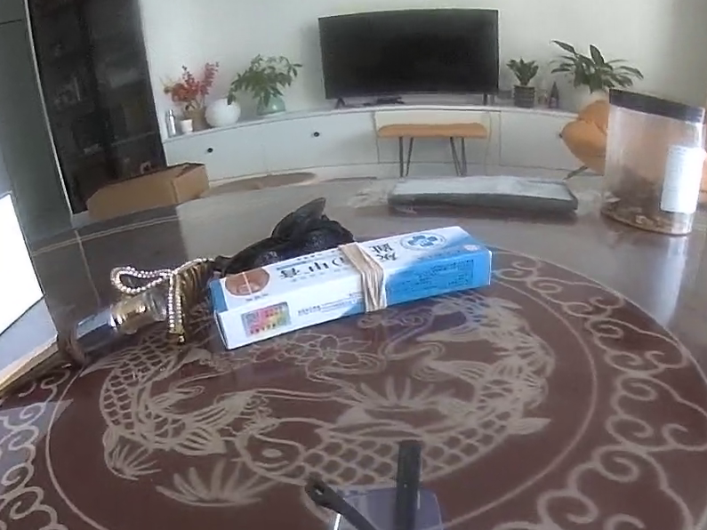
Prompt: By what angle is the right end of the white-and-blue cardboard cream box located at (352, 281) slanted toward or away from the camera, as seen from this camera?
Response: 15° away from the camera

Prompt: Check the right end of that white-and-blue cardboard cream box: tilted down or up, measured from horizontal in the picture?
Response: Up

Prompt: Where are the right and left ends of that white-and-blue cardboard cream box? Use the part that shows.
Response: (491, 252) and (216, 322)

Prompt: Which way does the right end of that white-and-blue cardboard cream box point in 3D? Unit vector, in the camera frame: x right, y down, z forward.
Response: x=0.94, y=-0.23, z=0.25

